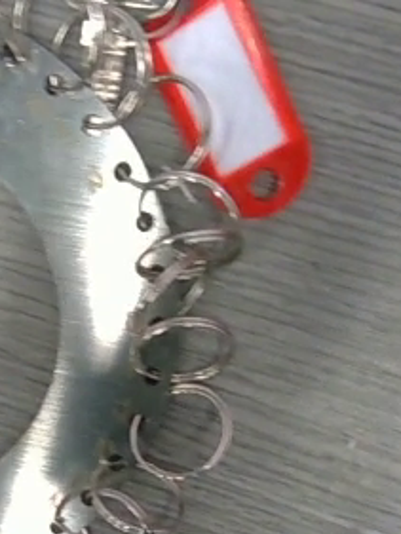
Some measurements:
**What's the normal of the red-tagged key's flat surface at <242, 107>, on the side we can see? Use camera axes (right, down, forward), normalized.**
x=-0.05, y=0.09, z=-0.99

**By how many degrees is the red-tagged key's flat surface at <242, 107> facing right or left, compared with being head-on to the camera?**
0°

